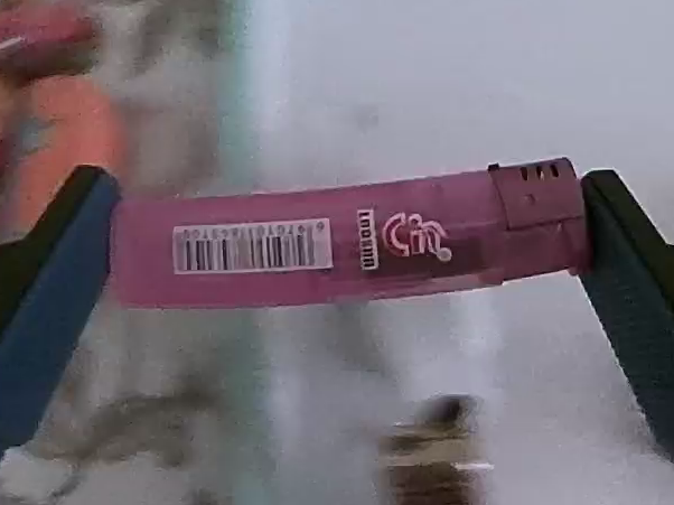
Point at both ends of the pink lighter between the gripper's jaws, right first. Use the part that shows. (x=585, y=210) and (x=107, y=258)
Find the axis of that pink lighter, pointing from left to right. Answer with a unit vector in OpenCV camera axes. x=0.99, y=-0.10, z=-0.07
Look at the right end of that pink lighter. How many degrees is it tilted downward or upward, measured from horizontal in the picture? Upward by 6°
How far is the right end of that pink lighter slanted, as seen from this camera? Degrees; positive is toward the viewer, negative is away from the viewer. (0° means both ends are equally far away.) 4
